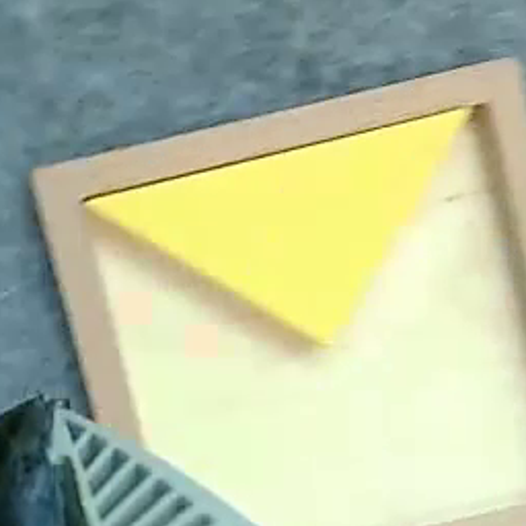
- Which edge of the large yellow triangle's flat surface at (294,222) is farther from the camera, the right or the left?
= right
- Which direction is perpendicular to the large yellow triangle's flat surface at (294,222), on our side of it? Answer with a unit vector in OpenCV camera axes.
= (0.20, 0.02, -0.98)
